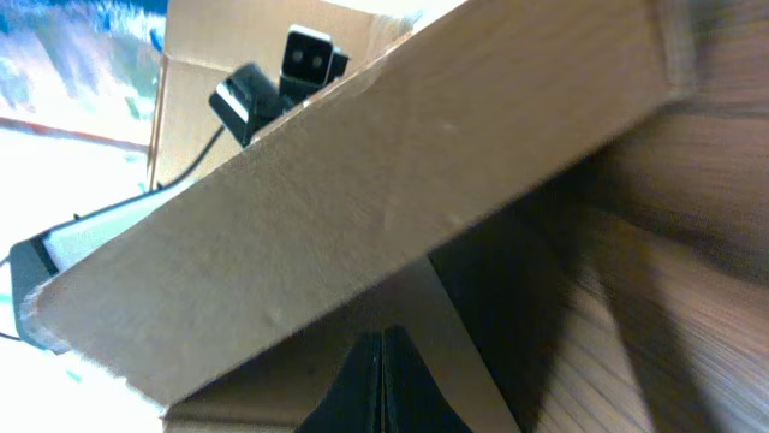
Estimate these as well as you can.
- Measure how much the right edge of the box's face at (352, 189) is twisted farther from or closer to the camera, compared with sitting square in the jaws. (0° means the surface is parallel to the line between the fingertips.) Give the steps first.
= Normal (right, down, forward): x=0.17, y=0.42, z=-0.89
Line between the fingertips: x=1.00, y=0.01, z=0.00
Result: Farther by 10 degrees.
